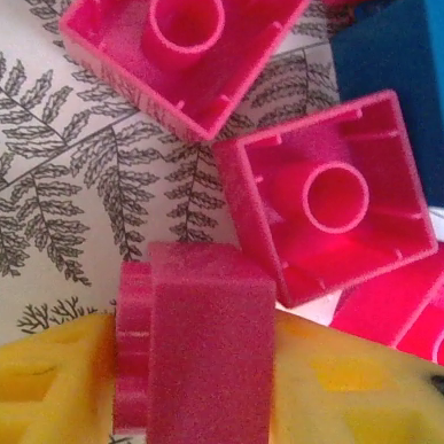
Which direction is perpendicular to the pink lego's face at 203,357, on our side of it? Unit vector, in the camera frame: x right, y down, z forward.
[0.18, 0.13, -0.97]
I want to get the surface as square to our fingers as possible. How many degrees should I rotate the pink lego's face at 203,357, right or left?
Turn it 6° left.
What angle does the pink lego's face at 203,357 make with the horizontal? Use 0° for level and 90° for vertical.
4°.
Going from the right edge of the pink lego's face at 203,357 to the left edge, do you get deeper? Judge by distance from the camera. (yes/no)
No.
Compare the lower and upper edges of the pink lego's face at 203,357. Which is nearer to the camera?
Upper.
